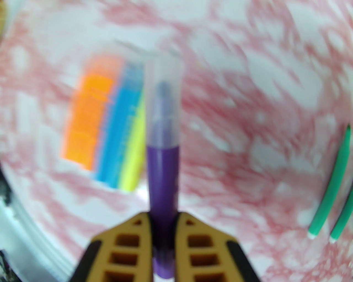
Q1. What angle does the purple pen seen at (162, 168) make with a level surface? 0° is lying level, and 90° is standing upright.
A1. 9°

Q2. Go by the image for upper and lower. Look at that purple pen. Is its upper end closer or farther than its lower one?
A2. Closer

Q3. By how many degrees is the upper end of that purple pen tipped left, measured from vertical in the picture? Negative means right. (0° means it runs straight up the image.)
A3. 0

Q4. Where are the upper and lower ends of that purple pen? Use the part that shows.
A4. (163, 52) and (163, 278)

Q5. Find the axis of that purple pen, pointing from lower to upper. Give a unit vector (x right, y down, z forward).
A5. x=0.02, y=-0.98, z=-0.21

